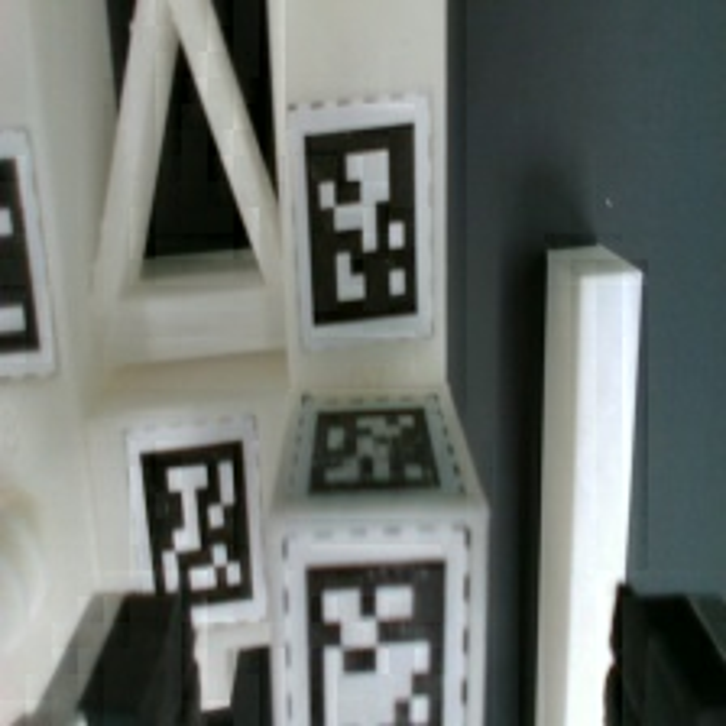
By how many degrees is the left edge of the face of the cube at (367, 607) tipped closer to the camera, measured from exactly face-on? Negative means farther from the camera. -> 0
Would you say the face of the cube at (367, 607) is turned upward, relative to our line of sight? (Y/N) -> N
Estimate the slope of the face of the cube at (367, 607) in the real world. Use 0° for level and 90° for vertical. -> 3 degrees
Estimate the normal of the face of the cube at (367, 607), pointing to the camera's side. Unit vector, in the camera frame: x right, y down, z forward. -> [0.00, 0.26, -0.97]
